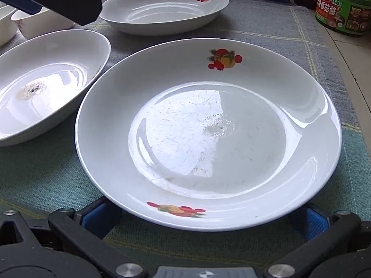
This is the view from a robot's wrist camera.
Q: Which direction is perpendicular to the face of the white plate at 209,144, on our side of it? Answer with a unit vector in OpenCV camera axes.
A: [-0.05, -0.66, -0.75]
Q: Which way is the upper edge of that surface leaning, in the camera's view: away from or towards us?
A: Away.
